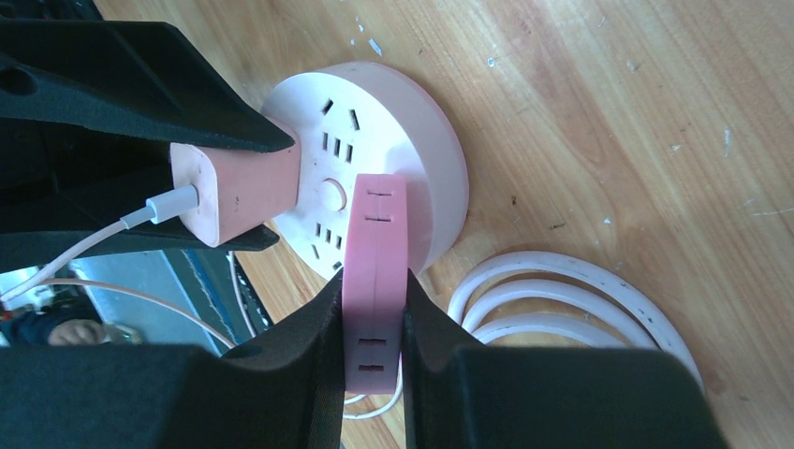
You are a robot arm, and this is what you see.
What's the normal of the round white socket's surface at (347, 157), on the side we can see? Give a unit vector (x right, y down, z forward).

x=-0.56, y=0.33, z=-0.76

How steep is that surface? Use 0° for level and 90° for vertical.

3°

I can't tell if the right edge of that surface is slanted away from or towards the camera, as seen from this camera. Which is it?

Towards the camera

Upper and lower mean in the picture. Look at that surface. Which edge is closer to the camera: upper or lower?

The upper edge

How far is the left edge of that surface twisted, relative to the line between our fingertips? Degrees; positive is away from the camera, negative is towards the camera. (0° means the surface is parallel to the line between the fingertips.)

34

